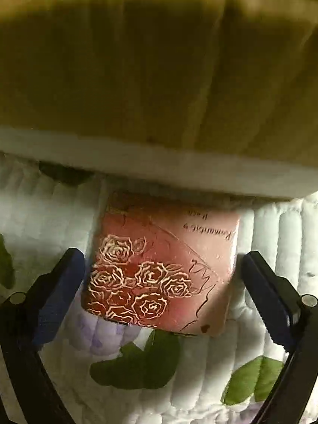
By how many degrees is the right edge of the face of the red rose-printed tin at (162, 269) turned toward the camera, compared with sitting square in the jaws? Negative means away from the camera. 0
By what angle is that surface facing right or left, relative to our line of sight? 0 degrees
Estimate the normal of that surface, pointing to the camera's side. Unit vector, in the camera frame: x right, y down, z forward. [-0.02, -0.21, -0.98]
